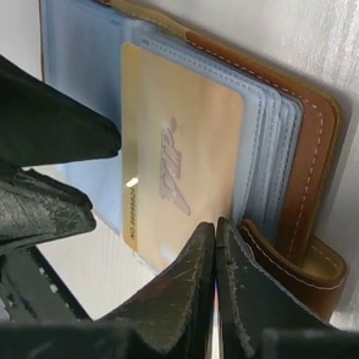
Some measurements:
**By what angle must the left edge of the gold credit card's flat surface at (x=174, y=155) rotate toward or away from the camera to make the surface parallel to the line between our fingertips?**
Turn it 46 deg toward the camera

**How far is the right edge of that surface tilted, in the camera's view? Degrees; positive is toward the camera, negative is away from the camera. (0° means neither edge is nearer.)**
54

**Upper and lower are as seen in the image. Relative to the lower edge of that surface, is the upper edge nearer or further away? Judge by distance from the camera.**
Nearer

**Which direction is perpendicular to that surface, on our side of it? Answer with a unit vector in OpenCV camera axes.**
x=-0.78, y=0.29, z=-0.56

